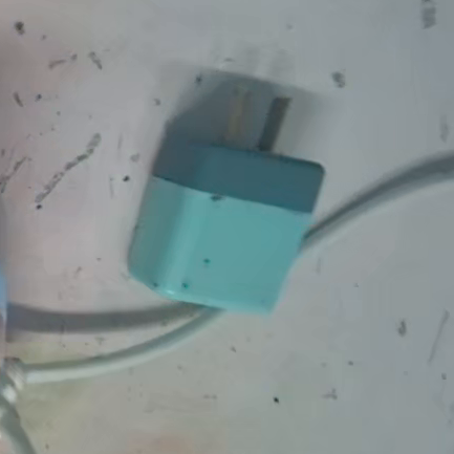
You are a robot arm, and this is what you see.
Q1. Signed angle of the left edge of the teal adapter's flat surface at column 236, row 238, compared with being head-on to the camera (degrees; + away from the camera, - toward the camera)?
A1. -32

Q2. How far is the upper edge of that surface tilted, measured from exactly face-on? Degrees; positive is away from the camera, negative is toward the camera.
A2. -16

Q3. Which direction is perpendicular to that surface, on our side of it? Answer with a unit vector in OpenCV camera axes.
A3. (0.51, 0.22, -0.83)

